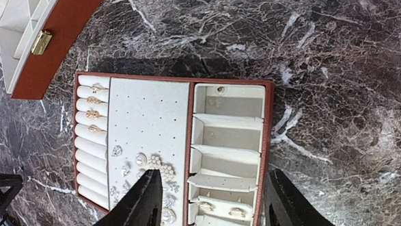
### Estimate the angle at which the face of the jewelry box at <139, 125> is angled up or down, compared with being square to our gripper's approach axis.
34° up

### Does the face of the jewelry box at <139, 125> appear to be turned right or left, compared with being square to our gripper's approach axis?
left

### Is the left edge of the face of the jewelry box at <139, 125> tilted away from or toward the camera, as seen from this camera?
away

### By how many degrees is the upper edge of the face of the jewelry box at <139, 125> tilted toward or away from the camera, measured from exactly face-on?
7° toward

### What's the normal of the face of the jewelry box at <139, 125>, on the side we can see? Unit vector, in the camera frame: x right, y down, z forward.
(-0.43, 0.06, -0.90)

